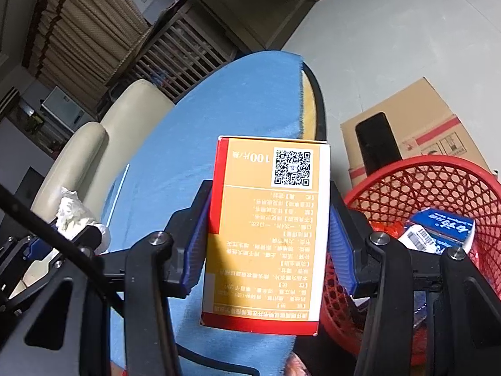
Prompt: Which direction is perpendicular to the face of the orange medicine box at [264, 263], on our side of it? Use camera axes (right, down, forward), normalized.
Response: x=-0.09, y=-0.20, z=-0.98

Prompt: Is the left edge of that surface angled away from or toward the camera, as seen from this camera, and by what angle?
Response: Away from the camera by 3 degrees.

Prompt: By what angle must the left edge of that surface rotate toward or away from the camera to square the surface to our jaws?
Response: Turn it toward the camera by 3 degrees.

